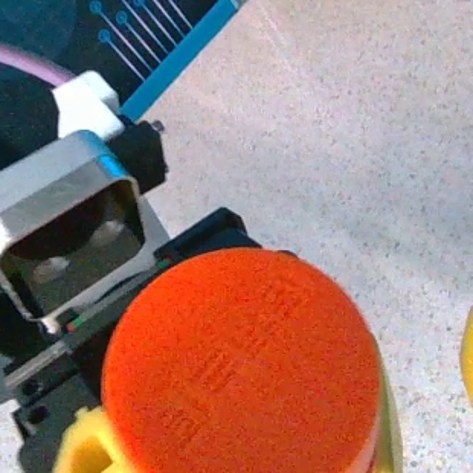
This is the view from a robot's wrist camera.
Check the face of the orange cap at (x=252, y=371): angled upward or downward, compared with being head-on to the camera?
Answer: Up.
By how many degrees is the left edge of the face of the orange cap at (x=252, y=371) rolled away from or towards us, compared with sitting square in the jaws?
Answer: 4° away.
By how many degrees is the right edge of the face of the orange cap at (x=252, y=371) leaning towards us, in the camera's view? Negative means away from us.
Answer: 1
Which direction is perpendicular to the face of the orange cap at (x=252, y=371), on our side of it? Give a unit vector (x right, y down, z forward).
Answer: [-0.03, -0.54, -0.84]
